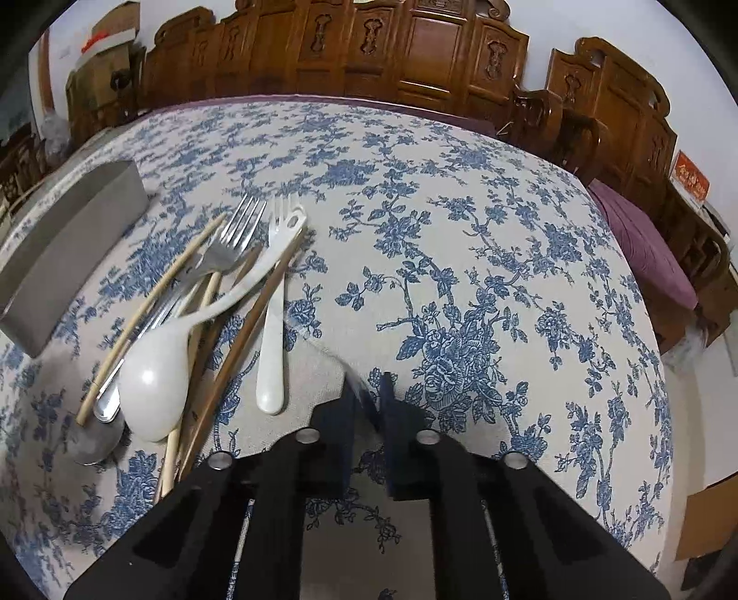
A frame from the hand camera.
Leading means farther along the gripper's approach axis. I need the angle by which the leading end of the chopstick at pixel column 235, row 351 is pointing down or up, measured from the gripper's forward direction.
42 degrees up
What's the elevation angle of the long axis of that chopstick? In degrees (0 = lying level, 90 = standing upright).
4 degrees
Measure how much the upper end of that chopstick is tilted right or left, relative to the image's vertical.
26 degrees right
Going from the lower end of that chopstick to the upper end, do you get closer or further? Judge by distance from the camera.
further
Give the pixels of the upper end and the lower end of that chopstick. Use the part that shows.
column 305, row 228 and column 182, row 480
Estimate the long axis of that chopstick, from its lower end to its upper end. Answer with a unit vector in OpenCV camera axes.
(0.27, -0.79, 0.56)
